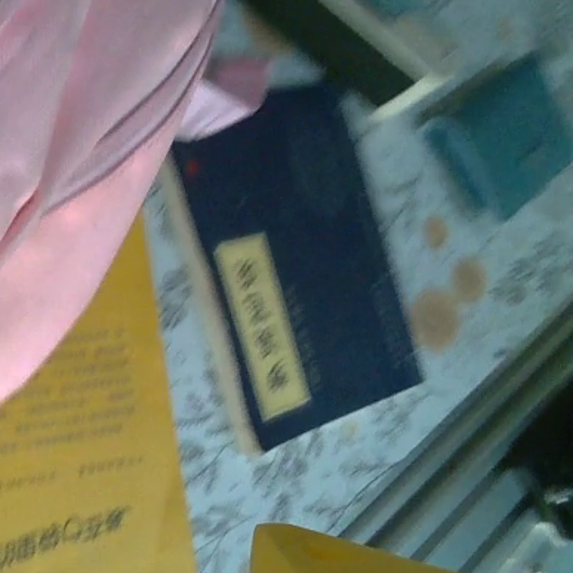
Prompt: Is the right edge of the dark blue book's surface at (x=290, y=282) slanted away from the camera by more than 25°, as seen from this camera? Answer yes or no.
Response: Yes.

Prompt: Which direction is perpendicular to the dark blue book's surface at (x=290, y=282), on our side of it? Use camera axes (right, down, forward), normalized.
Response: (0.62, -0.17, -0.76)

